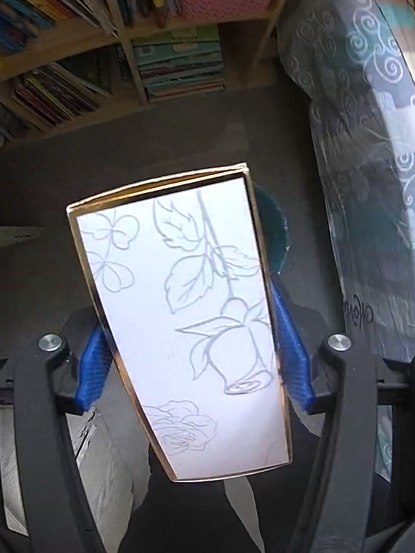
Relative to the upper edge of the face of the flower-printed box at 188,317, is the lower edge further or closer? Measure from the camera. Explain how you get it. Normal (right, down, forward): [0.04, 0.32, -0.95]
Result: further
